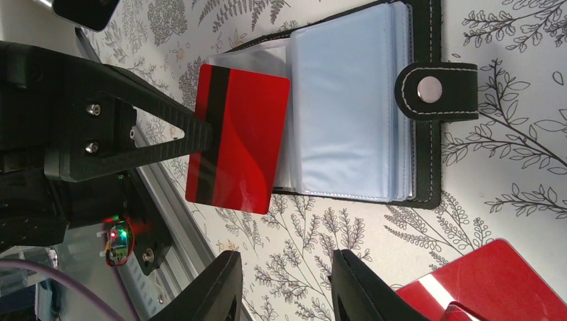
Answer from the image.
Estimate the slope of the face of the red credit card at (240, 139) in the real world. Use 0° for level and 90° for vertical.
34°.
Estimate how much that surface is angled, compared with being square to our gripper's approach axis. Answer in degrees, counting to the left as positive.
3
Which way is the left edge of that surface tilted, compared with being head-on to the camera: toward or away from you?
Away from me.
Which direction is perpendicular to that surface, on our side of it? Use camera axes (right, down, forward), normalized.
(-0.09, 0.13, -0.99)
